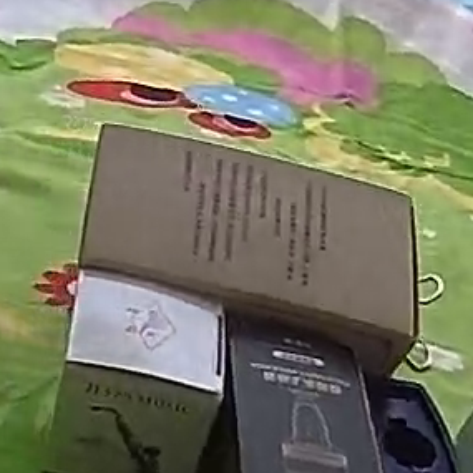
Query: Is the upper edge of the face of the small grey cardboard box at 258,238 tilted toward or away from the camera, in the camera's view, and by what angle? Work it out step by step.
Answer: Normal (right, down, forward): [0.19, -0.55, -0.81]
Result: Away from the camera by 34 degrees
